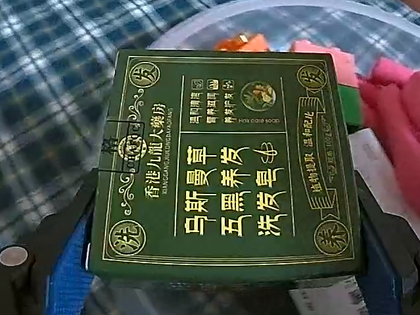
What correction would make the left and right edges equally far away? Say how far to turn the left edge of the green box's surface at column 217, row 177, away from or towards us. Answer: turn it 1 degree away from us
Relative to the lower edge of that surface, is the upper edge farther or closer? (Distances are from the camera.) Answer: farther
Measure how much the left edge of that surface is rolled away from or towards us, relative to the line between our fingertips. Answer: 1 degree towards
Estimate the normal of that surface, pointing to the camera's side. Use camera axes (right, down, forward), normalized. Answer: (0.00, -0.39, -0.92)
